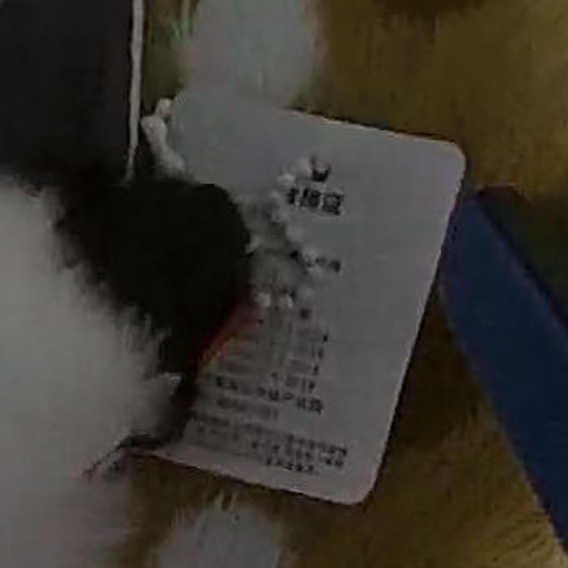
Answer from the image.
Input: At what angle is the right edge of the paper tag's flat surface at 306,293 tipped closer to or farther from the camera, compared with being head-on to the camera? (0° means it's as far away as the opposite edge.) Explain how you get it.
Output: Normal (right, down, forward): [0.05, 0.17, -0.98]
Result: 4° farther from the camera
